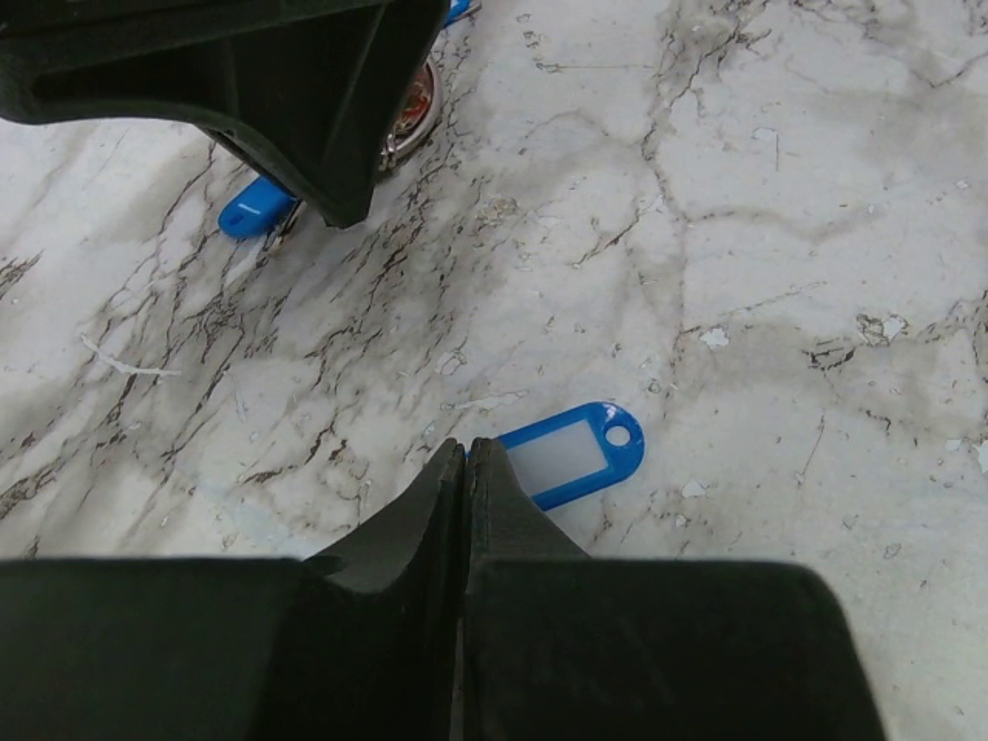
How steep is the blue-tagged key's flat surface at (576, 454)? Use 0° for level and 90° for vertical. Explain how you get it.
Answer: Normal (right, down, forward): (-0.12, -0.49, -0.86)
Up: (-0.14, -0.49, -0.86)
Result: 1°
